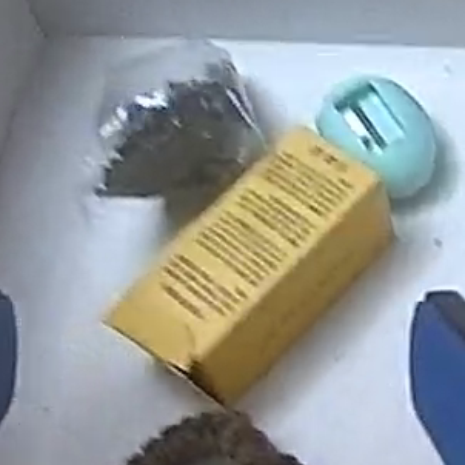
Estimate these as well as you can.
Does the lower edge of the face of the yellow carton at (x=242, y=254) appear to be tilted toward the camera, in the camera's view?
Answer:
yep
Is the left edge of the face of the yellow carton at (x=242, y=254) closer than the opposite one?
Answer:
nope
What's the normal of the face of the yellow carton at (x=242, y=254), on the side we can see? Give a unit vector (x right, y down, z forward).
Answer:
[-0.21, -0.51, -0.83]
